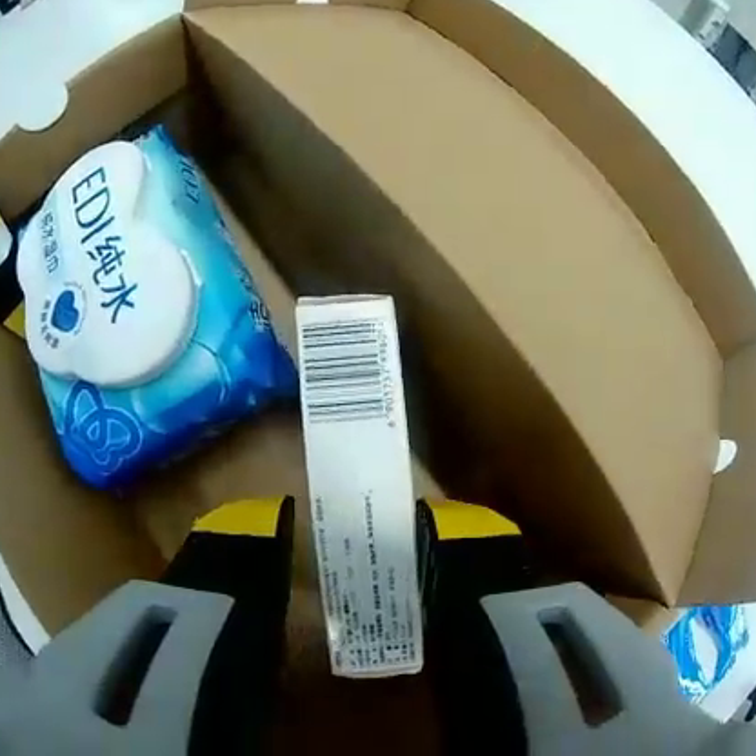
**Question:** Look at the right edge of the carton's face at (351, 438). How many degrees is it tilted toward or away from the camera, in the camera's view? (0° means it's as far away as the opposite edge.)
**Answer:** 5 degrees away from the camera

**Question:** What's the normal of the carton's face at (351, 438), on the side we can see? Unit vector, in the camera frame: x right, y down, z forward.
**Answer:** [0.15, -0.15, -0.98]

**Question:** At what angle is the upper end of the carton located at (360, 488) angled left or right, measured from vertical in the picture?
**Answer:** 5 degrees left

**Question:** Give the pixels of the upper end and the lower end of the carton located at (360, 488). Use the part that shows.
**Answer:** (343, 293) and (377, 677)

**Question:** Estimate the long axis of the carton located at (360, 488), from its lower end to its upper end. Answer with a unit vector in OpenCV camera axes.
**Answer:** [-0.10, -0.98, 0.15]

